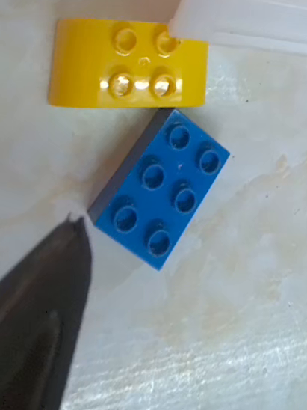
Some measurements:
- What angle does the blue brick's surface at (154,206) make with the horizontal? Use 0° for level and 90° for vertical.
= 1°
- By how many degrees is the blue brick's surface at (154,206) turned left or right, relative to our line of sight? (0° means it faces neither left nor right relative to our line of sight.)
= 15° right
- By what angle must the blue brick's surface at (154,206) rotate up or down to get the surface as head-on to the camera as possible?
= Turn it 12° up
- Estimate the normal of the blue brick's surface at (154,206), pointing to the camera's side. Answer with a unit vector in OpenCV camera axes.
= [0.25, 0.21, -0.95]
